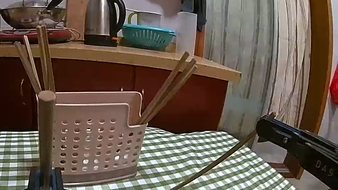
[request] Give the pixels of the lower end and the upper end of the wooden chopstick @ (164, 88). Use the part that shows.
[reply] (138, 123) and (187, 52)
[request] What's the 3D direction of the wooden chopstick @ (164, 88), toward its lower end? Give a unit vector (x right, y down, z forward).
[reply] (-0.59, 0.77, 0.26)
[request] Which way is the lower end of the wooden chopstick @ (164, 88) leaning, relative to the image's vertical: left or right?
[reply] left
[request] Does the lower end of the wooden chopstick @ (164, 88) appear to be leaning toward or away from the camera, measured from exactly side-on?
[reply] away from the camera
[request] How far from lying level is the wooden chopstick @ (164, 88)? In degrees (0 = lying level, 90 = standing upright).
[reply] 64°
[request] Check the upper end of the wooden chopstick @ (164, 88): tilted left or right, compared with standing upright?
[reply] right
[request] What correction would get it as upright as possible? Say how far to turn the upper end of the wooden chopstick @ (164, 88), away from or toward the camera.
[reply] turn it away from the camera by 5°
